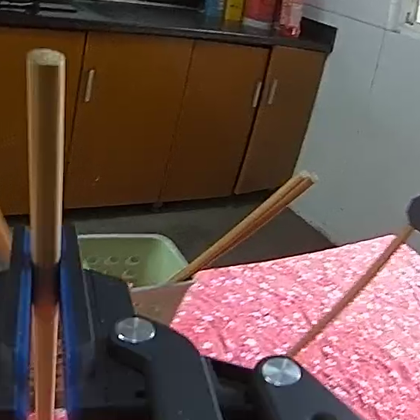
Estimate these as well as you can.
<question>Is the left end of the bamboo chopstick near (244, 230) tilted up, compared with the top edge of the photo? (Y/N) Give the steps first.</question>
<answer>Ends: left (172, 283); right (312, 173)
Result: N</answer>
